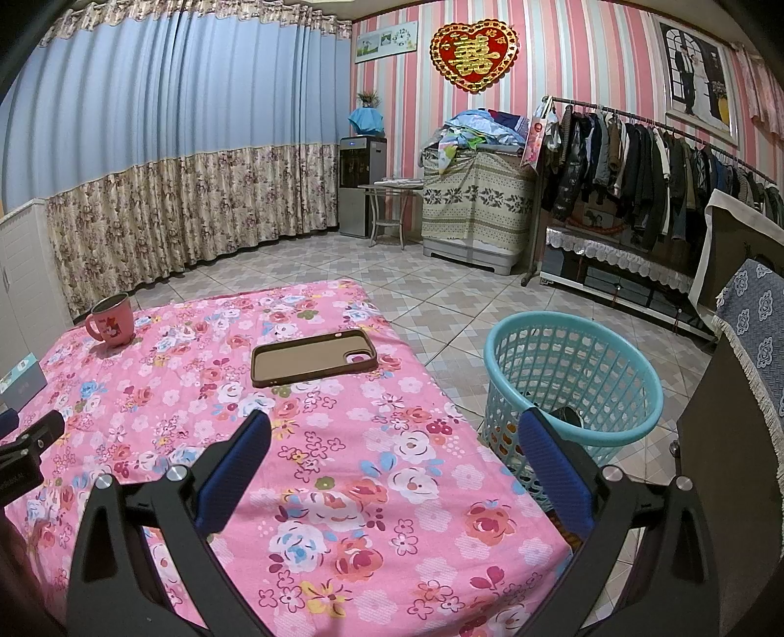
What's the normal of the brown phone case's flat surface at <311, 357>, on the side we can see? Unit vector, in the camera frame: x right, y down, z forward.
(0.01, -0.88, -0.48)
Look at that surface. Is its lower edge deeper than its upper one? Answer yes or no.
no
